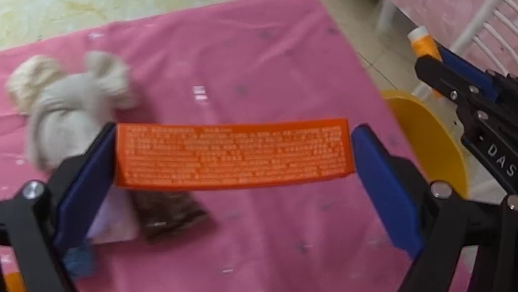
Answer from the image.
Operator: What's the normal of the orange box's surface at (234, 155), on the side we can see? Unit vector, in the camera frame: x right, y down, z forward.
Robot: x=0.16, y=-0.15, z=-0.98
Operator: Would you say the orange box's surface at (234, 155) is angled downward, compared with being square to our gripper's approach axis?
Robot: no
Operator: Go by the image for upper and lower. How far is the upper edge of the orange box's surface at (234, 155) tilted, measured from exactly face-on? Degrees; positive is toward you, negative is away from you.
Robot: -7
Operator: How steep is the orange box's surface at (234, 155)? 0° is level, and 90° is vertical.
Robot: 11 deg
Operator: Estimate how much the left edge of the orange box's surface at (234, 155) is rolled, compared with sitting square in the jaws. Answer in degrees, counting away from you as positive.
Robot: -4
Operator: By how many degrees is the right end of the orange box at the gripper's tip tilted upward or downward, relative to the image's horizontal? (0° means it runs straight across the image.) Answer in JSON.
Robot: {"direction": "up", "degrees": 3}
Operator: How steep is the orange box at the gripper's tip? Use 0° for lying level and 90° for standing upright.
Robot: 2 deg
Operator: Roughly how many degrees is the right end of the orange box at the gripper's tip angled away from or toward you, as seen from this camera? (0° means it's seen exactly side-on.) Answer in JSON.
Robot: {"direction": "away", "degrees": 6}
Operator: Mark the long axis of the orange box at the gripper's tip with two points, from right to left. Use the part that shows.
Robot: (352, 145) and (116, 158)
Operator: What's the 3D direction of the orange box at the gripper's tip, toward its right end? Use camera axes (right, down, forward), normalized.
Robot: x=0.98, y=-0.07, z=0.17
